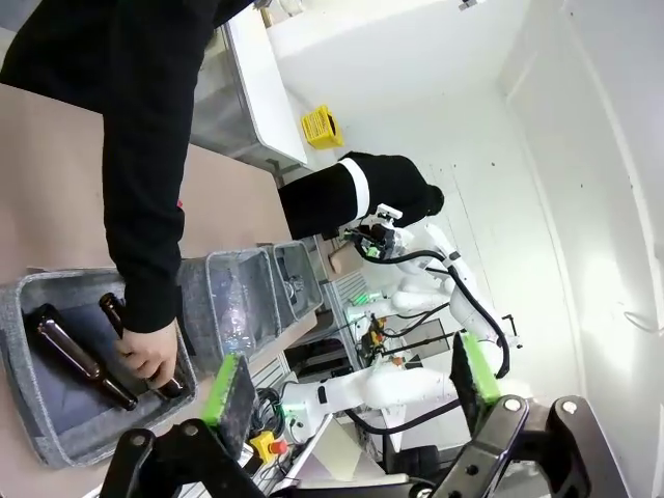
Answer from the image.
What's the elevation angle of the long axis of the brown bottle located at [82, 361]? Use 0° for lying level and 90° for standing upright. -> 6 deg.
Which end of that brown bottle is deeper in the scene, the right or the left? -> Right.
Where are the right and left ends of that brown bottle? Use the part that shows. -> [134, 407] and [33, 310]
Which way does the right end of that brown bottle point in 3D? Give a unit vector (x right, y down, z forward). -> [0.31, 0.76, 0.58]
